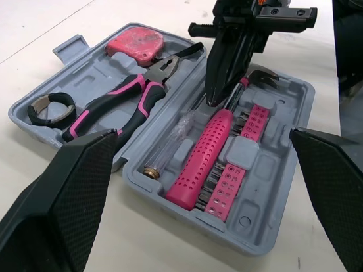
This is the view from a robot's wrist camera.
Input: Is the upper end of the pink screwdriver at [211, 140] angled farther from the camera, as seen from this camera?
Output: yep
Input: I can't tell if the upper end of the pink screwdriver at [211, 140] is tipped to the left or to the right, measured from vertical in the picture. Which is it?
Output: right
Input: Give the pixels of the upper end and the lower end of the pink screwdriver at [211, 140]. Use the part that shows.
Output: [245, 77] and [177, 205]
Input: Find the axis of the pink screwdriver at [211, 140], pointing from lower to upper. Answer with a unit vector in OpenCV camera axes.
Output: [0.45, -0.70, 0.55]
